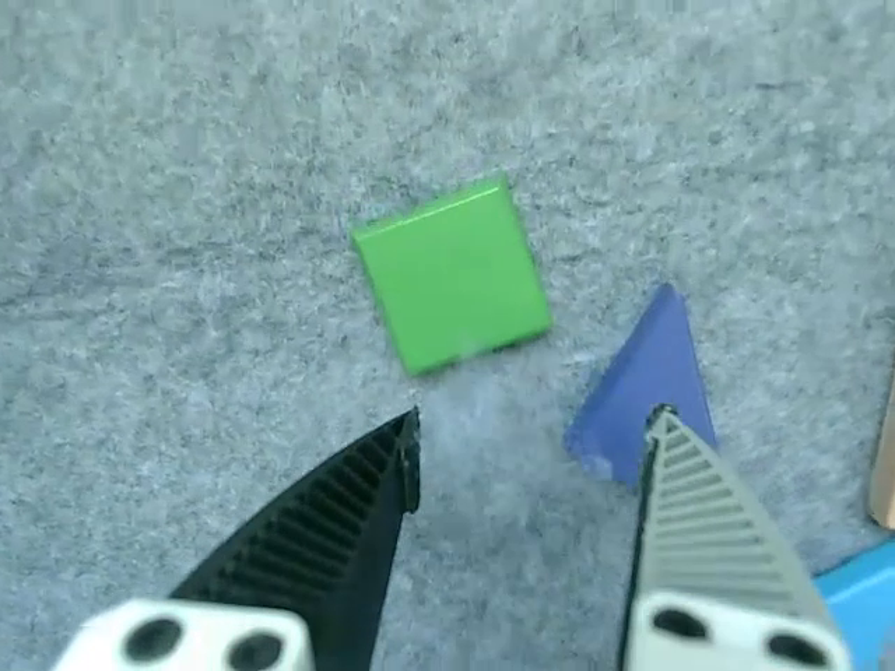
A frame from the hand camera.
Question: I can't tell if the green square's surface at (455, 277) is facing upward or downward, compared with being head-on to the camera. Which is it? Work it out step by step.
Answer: Normal (right, down, forward): (-0.01, 0.32, -0.95)
Result: down

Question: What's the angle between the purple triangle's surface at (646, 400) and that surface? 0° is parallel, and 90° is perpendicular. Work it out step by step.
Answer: Normal (right, down, forward): (-0.03, 0.32, -0.95)
Other normal: (-0.01, 0.32, -0.95)
Result: 1°

